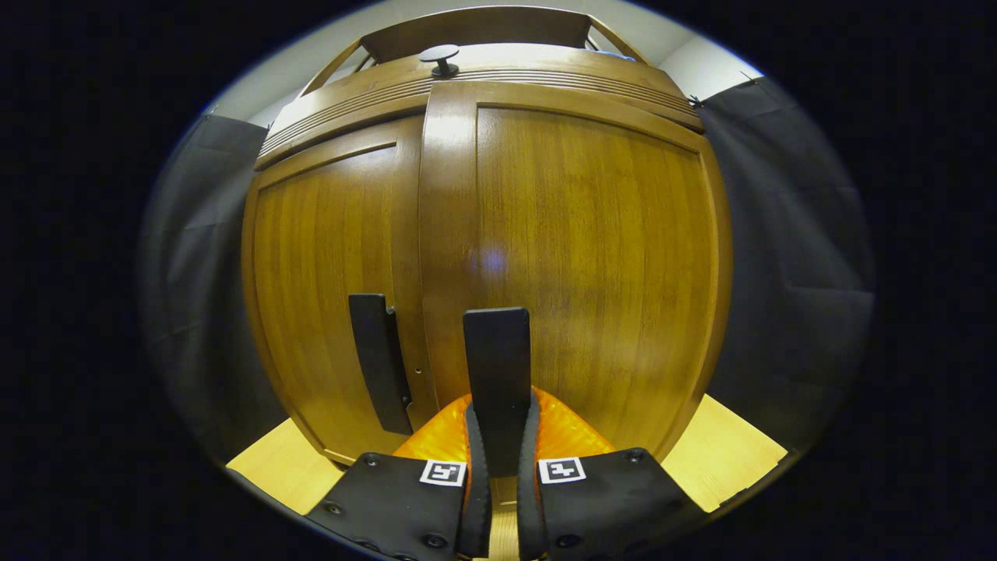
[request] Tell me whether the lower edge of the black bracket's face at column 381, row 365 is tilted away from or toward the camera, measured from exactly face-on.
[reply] away
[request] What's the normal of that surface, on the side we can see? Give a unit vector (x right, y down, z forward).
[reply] [0.03, 0.07, -1.00]
